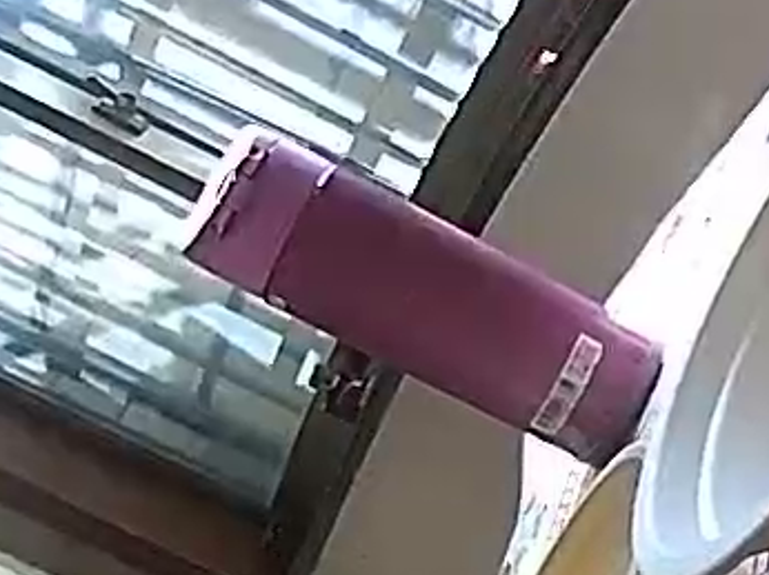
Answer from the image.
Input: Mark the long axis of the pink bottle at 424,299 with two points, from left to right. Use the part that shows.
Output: 211,180 and 640,421
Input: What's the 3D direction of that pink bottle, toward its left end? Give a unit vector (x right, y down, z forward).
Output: x=-0.87, y=-0.49, z=0.02
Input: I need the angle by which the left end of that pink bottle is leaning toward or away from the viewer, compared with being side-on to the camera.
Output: 0 degrees
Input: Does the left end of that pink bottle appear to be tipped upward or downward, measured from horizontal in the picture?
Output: upward
